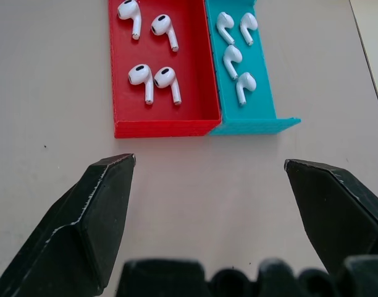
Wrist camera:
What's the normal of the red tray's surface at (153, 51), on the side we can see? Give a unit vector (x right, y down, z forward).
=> (0.29, -0.24, -0.93)
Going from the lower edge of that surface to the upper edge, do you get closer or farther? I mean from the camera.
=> farther
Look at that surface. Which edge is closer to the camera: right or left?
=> left
